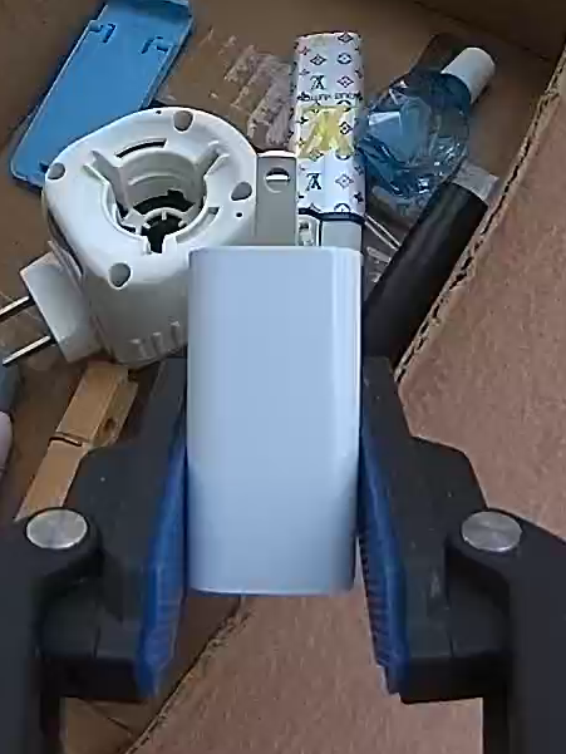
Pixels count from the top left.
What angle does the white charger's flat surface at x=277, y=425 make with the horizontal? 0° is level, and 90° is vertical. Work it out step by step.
Normal (right, down, forward): (-0.01, -0.04, -1.00)
Up: (-0.11, -0.23, -0.97)
Result: 12°

